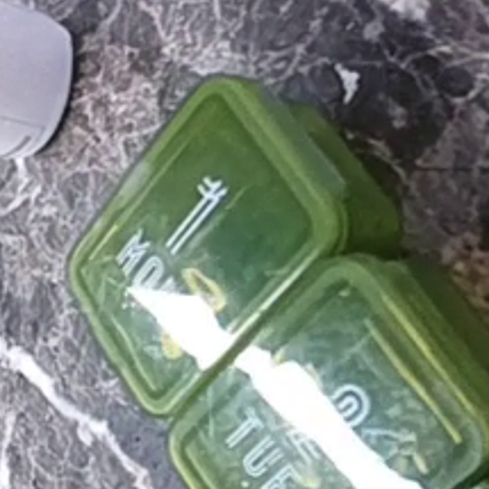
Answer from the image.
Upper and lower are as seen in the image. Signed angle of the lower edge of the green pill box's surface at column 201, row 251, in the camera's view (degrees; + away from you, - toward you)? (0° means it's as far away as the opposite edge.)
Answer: 0
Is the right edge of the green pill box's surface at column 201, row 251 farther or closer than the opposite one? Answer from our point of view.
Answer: closer
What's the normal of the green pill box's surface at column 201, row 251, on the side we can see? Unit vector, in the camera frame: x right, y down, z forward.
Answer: [-0.61, -0.01, -0.79]
